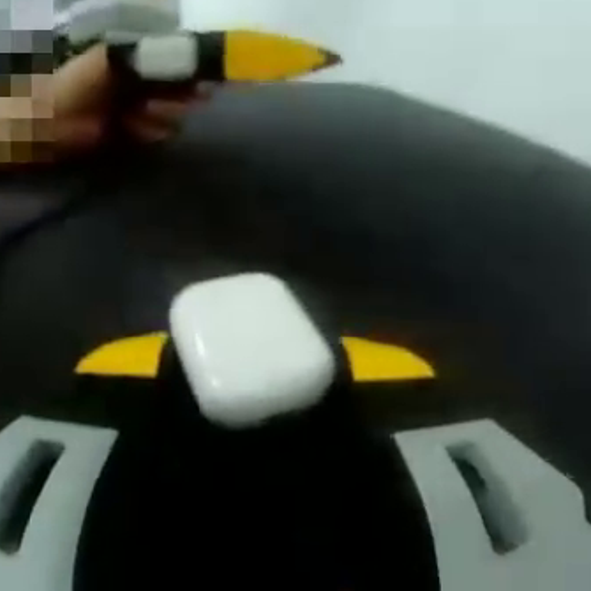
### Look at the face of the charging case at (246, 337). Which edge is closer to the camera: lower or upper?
The lower edge

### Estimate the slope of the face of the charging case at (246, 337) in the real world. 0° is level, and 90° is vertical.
0 deg

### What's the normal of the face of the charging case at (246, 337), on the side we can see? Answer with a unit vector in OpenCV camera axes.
x=0.11, y=-0.75, z=-0.65

